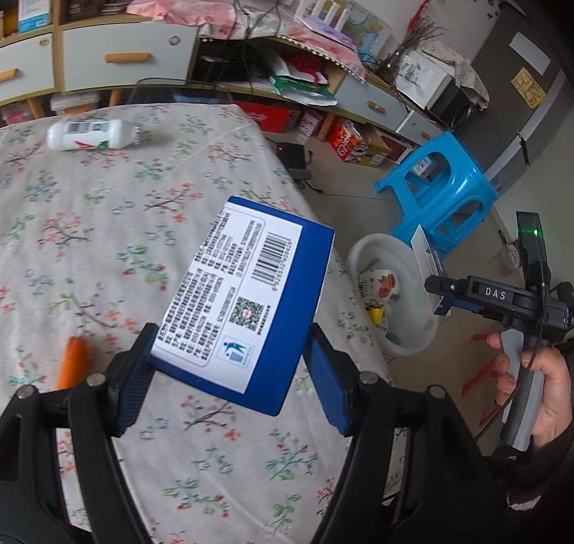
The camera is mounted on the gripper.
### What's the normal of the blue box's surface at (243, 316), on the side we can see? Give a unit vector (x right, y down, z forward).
x=0.17, y=-0.37, z=-0.91

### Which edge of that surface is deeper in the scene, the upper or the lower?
The upper edge.

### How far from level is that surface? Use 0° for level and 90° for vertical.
17°.

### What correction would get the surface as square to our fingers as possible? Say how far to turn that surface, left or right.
Turn it 3° right.

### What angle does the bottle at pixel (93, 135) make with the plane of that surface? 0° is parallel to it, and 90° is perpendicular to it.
19°.

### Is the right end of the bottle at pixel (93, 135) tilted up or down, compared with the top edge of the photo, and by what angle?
2° up.

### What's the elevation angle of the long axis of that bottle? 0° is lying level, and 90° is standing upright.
3°.

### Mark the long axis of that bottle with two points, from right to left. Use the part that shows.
(140, 134) and (47, 138)

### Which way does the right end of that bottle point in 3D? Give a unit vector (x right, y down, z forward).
x=0.84, y=-0.03, z=0.54

